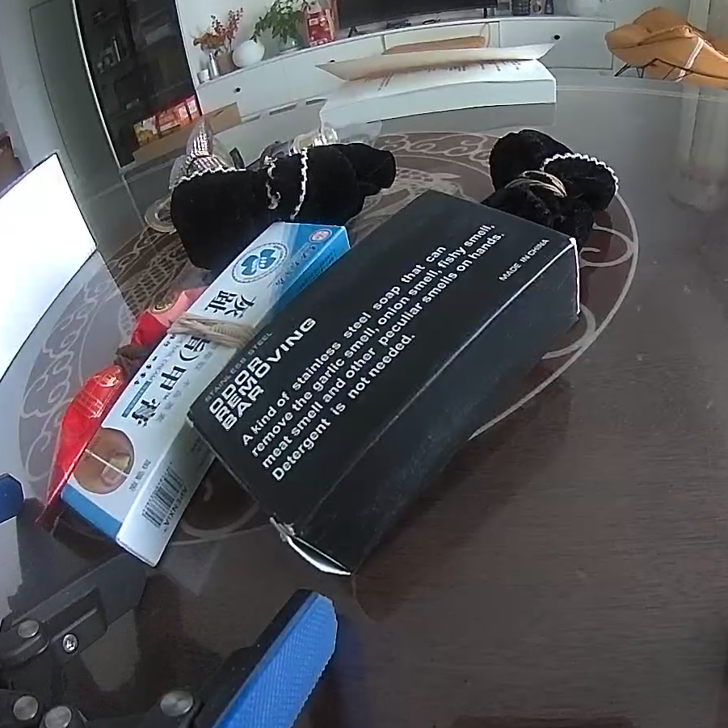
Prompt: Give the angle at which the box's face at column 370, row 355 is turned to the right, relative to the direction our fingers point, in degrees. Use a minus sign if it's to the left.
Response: -5

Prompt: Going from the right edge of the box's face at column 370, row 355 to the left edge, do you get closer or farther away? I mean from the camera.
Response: farther away

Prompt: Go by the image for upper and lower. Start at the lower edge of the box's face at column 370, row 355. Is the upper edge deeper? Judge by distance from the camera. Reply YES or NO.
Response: YES

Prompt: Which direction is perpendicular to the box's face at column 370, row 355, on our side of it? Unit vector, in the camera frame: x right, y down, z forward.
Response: x=-0.35, y=-0.59, z=-0.73

